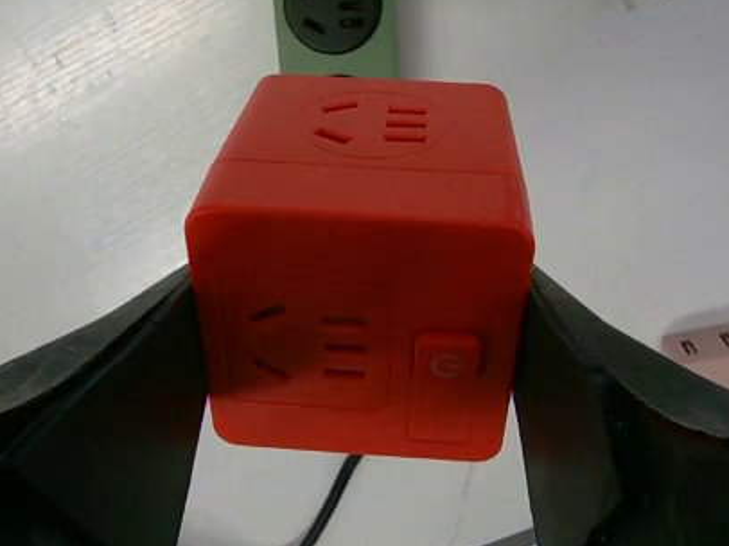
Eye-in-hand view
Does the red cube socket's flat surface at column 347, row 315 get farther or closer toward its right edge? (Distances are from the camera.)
Closer.
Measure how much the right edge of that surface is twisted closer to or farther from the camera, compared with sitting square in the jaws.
4° closer.
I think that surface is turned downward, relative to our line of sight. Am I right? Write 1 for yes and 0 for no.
1
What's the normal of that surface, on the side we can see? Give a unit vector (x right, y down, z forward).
[-0.12, 0.51, -0.85]
